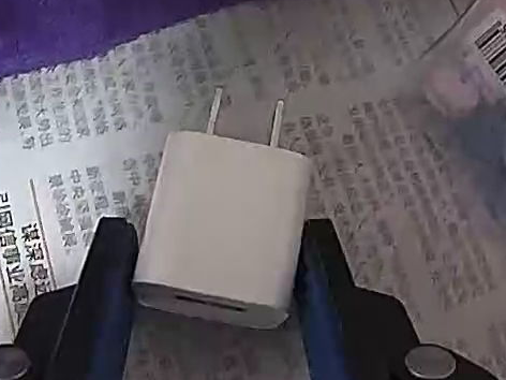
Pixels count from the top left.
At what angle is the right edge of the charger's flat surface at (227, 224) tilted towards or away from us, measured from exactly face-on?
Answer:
3° away from us
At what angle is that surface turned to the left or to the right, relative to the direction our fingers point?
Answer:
1° to the right
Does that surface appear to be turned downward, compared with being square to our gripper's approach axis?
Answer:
no
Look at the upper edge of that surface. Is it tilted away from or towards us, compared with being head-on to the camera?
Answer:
away from us
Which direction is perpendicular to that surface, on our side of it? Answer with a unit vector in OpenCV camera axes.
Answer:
(0.09, -0.28, -0.96)
